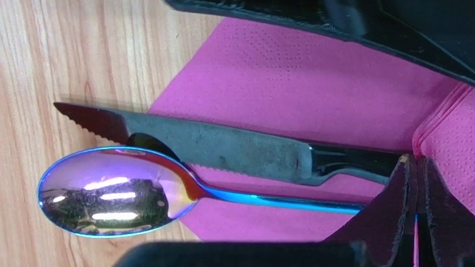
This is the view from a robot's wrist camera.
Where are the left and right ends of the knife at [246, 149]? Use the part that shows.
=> [51, 113] and [397, 177]
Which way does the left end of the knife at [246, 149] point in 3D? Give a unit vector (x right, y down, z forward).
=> [-0.87, -0.18, 0.45]
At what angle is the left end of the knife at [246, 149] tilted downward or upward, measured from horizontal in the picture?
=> 11° up
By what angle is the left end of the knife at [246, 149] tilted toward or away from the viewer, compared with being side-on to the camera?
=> 29° away
